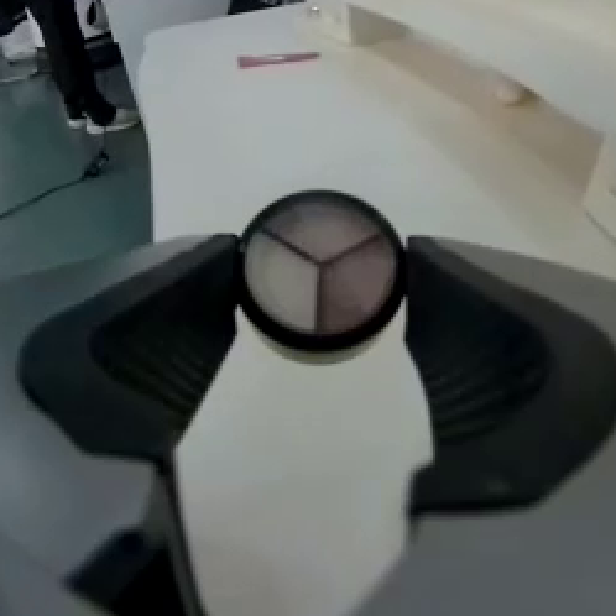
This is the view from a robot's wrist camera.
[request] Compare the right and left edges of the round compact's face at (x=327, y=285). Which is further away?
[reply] Right
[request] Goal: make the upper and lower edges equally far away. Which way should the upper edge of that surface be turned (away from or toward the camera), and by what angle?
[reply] Turn it toward the camera by 5 deg
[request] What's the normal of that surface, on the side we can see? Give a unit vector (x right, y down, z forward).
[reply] (0.12, -0.03, -0.99)
